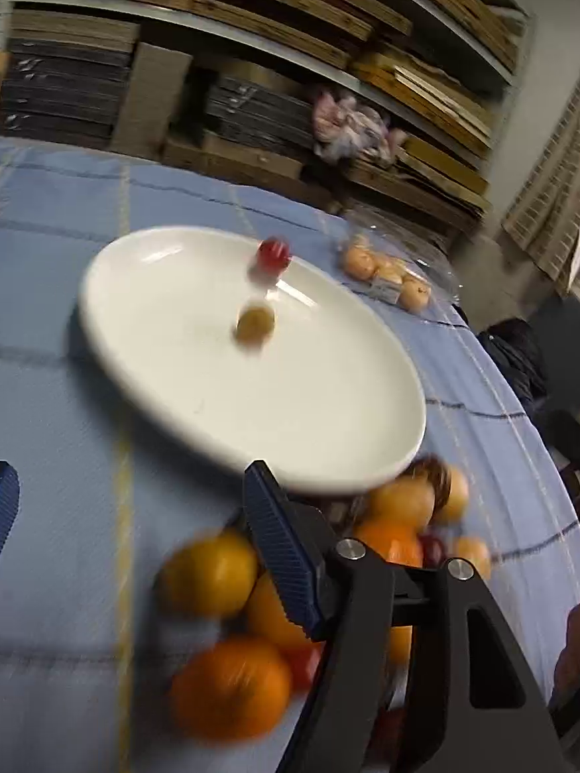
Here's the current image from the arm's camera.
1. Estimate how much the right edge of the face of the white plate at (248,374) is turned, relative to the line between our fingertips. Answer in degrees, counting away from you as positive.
12
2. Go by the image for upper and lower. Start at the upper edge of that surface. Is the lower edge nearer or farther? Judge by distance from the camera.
Nearer.
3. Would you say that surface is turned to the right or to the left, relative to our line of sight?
Right.
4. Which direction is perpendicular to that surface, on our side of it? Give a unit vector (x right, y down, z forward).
[0.47, -0.66, -0.59]
